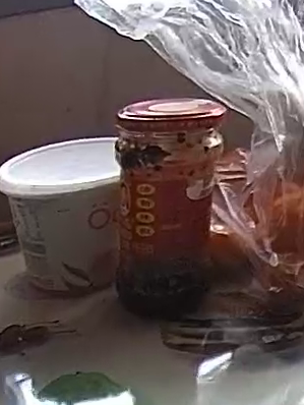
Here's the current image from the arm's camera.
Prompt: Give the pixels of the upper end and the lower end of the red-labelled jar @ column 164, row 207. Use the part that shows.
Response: column 171, row 98 and column 163, row 317

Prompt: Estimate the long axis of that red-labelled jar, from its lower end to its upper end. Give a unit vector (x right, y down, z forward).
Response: [-0.02, -0.94, -0.34]

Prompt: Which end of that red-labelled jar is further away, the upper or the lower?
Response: lower

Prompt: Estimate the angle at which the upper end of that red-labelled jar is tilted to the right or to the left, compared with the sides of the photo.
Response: 2° right

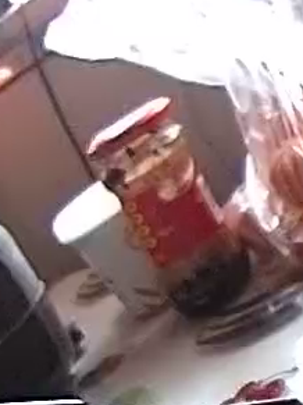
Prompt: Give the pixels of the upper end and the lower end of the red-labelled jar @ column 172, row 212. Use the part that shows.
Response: column 123, row 115 and column 226, row 307

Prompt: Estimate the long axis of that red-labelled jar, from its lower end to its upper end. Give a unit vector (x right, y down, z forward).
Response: [-0.51, -0.84, -0.20]

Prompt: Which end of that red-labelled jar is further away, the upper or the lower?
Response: lower

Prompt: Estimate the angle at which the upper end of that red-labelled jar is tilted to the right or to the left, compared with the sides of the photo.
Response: 28° left

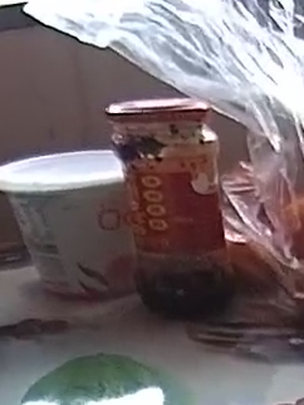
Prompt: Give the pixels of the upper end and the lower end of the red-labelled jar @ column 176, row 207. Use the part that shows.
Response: column 158, row 99 and column 187, row 317

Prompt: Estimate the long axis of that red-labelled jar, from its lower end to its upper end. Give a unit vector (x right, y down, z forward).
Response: [-0.09, -0.97, -0.22]

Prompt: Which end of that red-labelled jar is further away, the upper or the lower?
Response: lower

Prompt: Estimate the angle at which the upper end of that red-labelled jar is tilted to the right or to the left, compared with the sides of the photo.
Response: 8° left

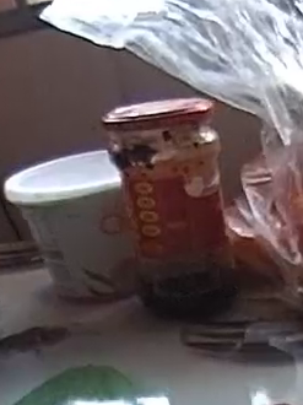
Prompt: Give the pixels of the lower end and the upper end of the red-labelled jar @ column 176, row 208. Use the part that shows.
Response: column 189, row 318 and column 161, row 100

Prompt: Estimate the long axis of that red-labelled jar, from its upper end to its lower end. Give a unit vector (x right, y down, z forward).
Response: [0.12, 0.96, 0.26]

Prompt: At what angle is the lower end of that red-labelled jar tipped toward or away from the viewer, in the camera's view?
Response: 16° away

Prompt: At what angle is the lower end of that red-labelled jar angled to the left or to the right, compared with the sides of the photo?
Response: 7° right

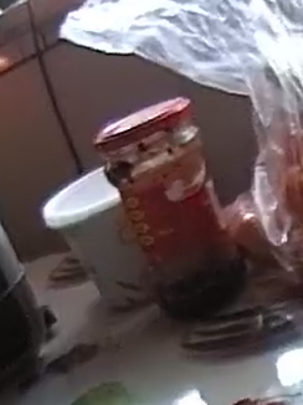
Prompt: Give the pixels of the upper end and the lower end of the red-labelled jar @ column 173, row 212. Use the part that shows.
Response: column 140, row 110 and column 210, row 314

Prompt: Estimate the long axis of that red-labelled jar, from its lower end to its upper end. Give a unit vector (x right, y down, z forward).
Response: [-0.35, -0.90, -0.24]

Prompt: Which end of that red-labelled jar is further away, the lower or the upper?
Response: lower

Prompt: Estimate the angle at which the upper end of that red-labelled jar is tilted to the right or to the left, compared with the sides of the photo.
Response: 19° left

